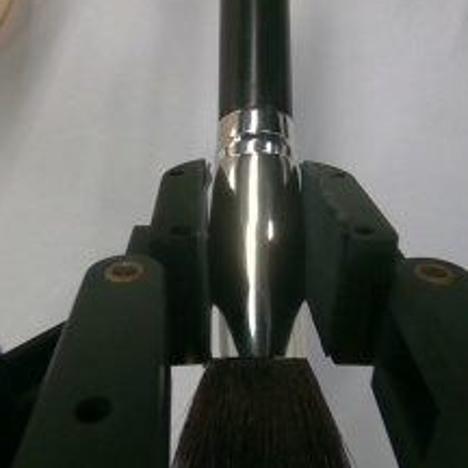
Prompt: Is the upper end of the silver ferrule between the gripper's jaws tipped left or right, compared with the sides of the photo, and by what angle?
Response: 1 deg right

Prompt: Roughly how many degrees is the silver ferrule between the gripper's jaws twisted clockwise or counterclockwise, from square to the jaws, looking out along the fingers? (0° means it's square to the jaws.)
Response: 2 deg clockwise

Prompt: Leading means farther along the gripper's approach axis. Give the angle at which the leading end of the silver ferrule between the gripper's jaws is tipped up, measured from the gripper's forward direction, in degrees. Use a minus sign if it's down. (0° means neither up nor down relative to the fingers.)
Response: 58

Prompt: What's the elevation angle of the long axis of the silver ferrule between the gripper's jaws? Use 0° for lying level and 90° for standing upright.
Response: 4 deg

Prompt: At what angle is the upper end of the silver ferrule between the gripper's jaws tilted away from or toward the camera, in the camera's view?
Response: 17 deg away from the camera

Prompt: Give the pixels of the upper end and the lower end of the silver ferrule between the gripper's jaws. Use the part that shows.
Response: (x=259, y=109) and (x=256, y=356)

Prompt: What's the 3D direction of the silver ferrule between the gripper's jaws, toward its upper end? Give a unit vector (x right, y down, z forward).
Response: (0.03, -0.96, 0.27)

